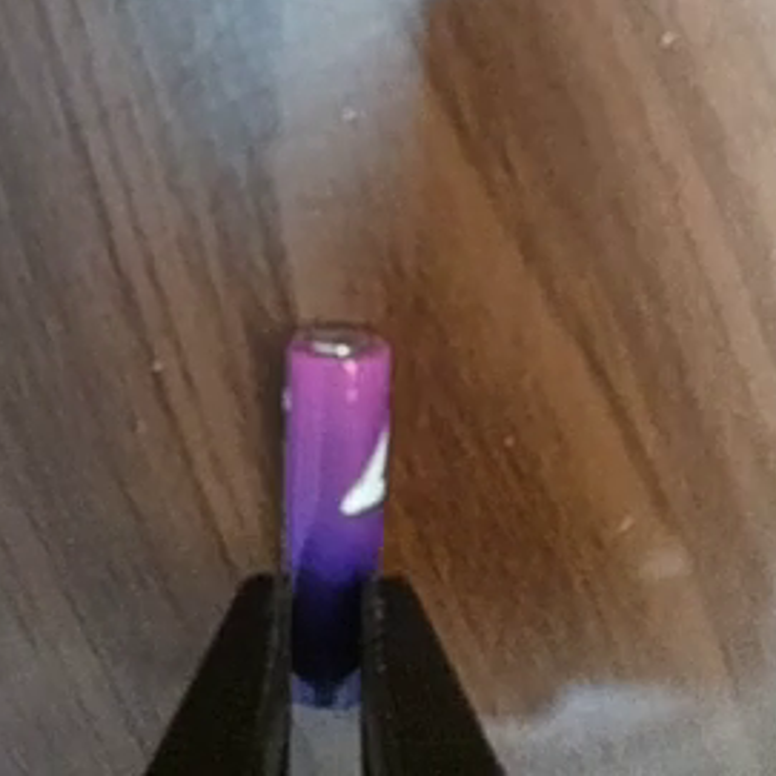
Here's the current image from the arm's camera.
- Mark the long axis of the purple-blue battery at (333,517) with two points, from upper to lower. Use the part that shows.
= (342,329) and (322,706)
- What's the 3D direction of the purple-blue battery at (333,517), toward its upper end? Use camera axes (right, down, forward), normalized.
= x=0.05, y=-0.95, z=-0.32
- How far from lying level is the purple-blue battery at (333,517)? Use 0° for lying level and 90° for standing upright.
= 2°.
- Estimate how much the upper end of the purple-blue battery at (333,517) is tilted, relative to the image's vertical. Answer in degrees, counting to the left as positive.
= -3
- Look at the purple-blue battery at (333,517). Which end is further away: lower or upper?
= Lower.
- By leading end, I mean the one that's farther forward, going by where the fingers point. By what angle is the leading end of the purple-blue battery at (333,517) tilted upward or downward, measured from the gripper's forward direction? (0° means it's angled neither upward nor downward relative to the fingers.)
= Up by 68°.
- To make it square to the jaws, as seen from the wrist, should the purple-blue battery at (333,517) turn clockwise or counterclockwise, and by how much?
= Turn it CCW by 2°.
